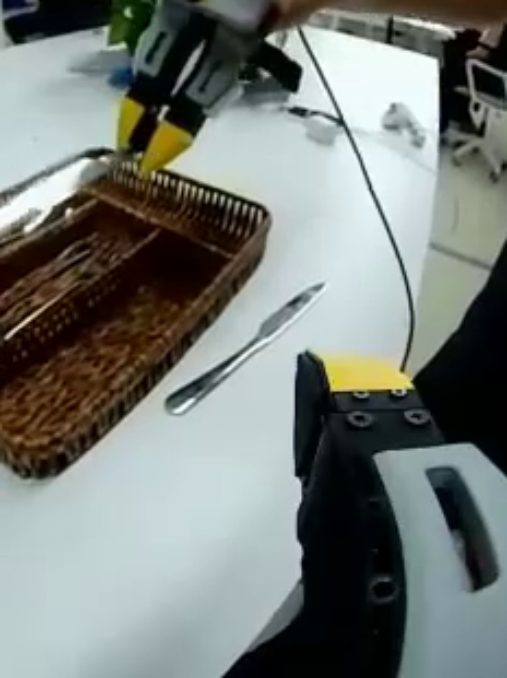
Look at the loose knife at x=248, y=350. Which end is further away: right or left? Right.
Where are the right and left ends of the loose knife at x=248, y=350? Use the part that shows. x=322, y=281 and x=167, y=412
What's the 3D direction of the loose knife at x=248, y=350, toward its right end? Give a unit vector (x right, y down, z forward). (0.59, -0.49, 0.64)
